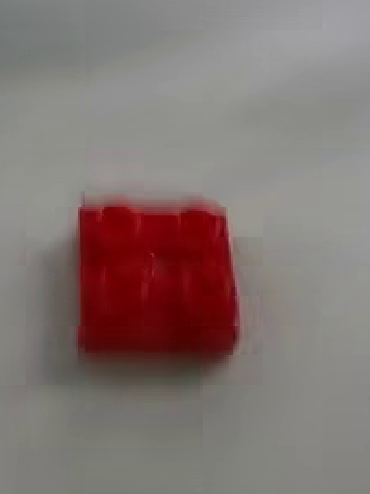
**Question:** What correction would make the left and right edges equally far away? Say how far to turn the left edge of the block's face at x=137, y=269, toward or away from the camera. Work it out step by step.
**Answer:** Normal (right, down, forward): (0.14, -0.53, -0.84)
Result: turn it 5 deg away from the camera

